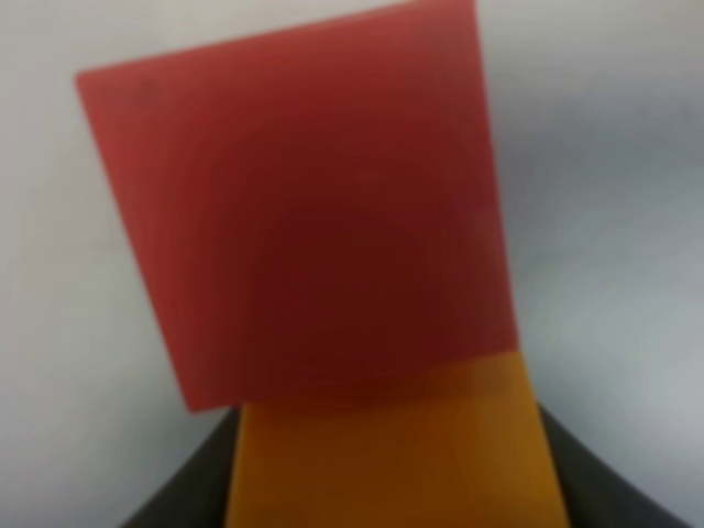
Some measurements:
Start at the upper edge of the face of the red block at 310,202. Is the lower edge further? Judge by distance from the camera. yes
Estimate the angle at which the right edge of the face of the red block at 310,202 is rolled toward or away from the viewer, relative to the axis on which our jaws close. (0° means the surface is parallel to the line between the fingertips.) away from the viewer by 1 degree
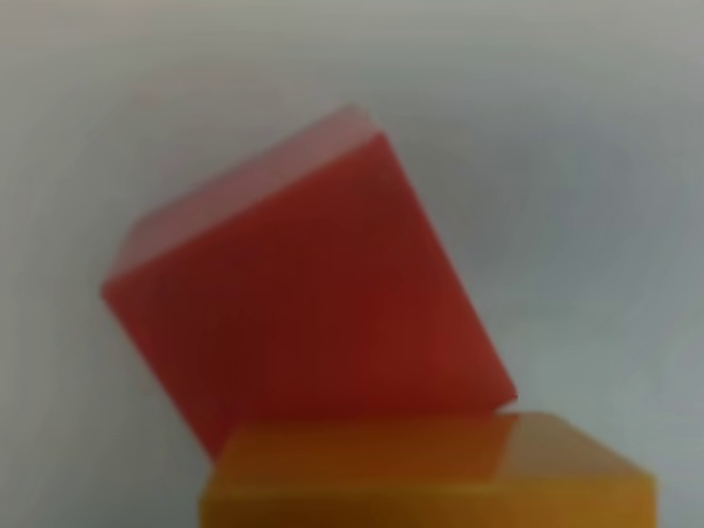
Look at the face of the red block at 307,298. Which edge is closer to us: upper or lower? the upper edge
